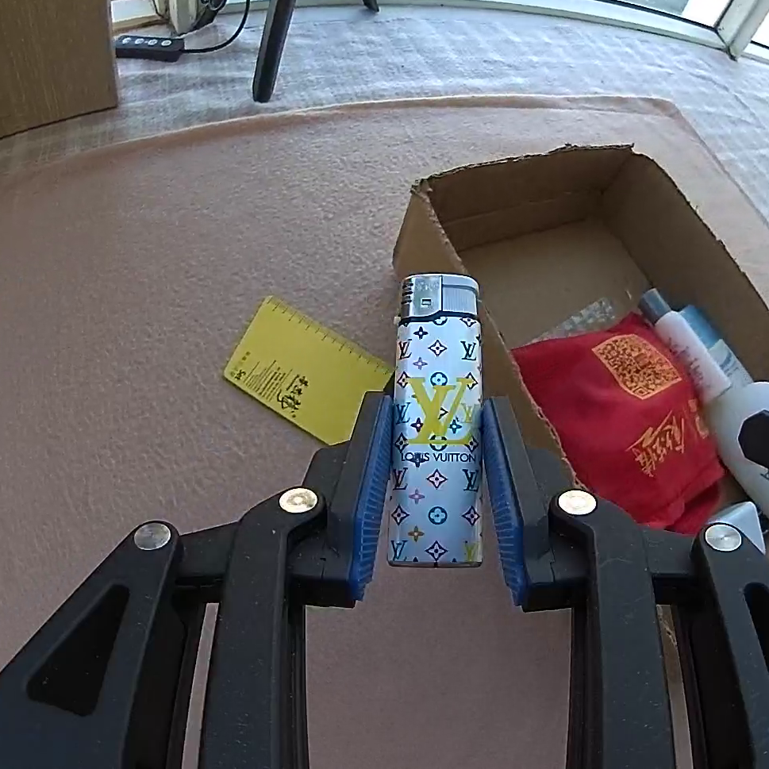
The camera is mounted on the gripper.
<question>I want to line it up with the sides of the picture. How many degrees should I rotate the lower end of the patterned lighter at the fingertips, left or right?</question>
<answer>Turn it 1° right.</answer>
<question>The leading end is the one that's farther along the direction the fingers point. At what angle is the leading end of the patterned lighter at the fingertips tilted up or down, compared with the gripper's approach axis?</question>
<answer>46° up.</answer>
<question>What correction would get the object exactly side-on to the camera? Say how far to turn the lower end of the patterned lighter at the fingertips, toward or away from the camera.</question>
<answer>Turn it 13° away from the camera.</answer>
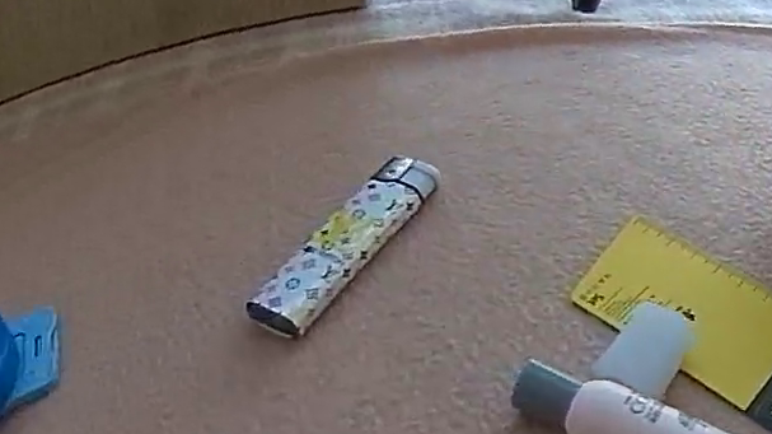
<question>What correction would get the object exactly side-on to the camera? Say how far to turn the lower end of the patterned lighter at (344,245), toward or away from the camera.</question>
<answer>Turn it 33° away from the camera.</answer>
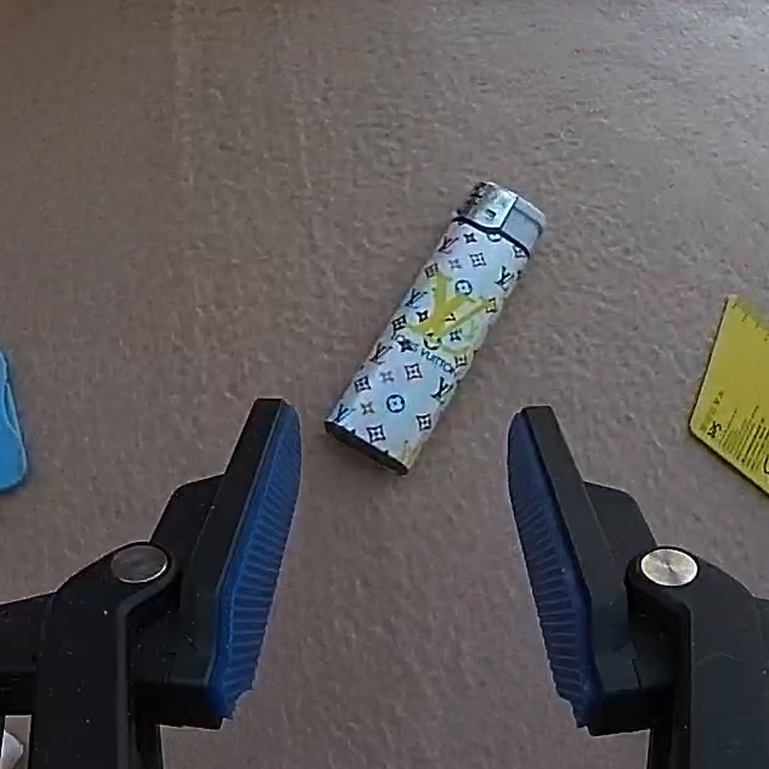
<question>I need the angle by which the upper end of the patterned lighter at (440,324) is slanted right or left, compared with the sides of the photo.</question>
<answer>31° right.</answer>
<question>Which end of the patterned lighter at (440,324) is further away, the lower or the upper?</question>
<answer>The upper end.</answer>
